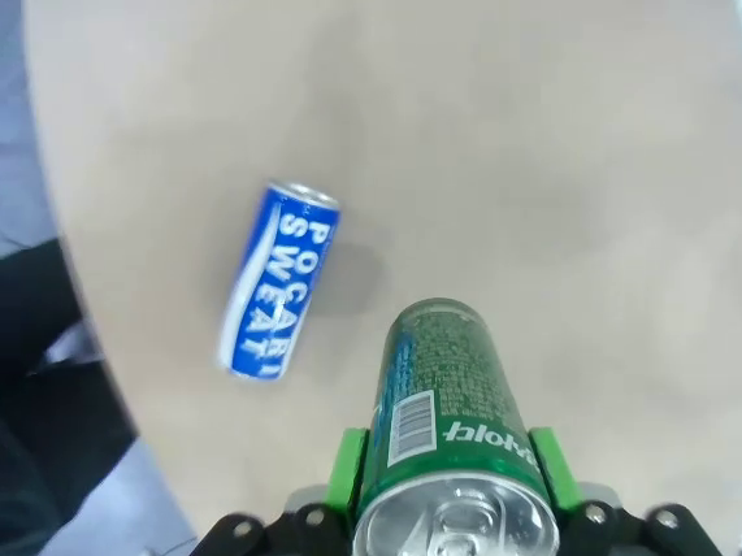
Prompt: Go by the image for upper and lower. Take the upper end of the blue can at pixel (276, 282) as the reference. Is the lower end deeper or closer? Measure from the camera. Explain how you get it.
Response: Ends: lower (249, 378); upper (306, 187)
Axis, upper to lower (right, down, forward): (-0.34, 0.90, 0.28)
Result: deeper

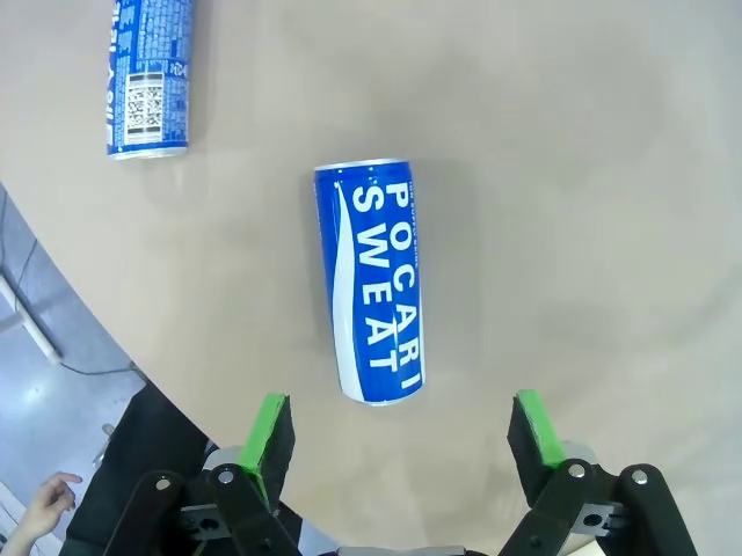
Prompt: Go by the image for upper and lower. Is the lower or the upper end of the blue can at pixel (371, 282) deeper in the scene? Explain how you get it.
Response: Ends: upper (357, 161); lower (385, 403)
Axis, lower to upper (right, down, forward): (-0.11, -0.96, -0.26)
Result: the lower end

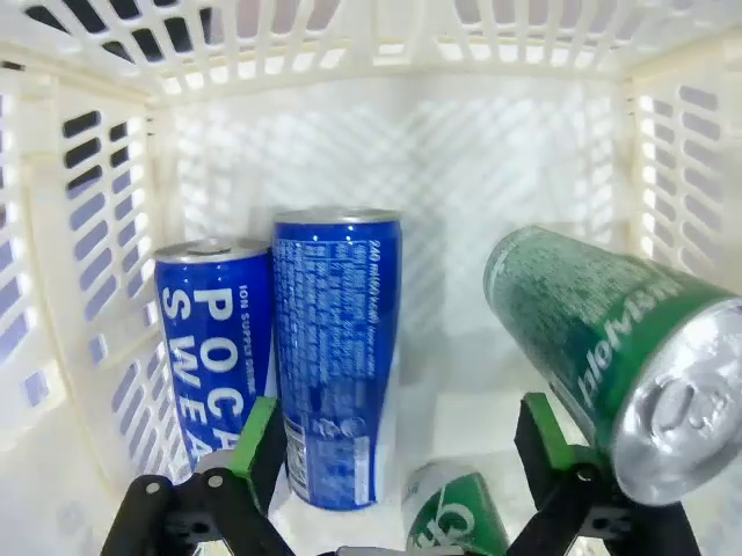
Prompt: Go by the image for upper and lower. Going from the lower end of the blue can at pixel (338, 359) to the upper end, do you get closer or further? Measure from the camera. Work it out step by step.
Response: Ends: upper (340, 208); lower (339, 510)
Axis, lower to upper (right, down, forward): (0.03, -0.98, -0.21)
Result: closer

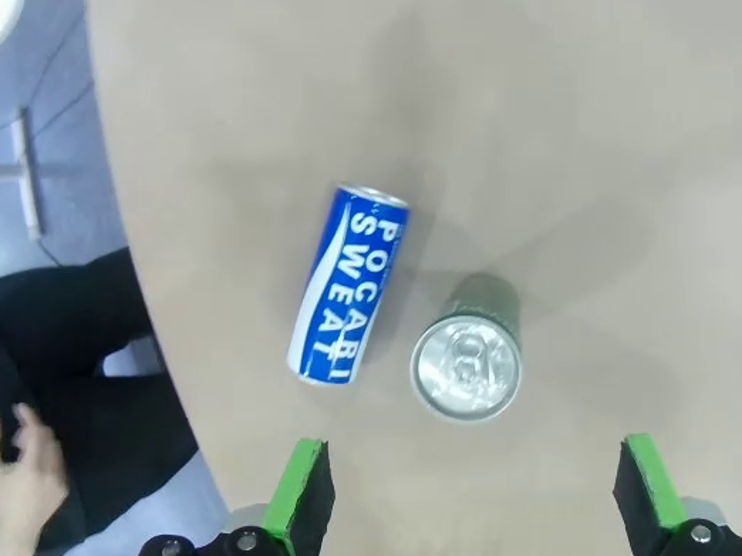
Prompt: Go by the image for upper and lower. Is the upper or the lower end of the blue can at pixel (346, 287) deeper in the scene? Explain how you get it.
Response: Ends: upper (374, 189); lower (320, 385)
Axis, lower to upper (right, down, forward): (0.27, -0.94, -0.22)
Result: the lower end

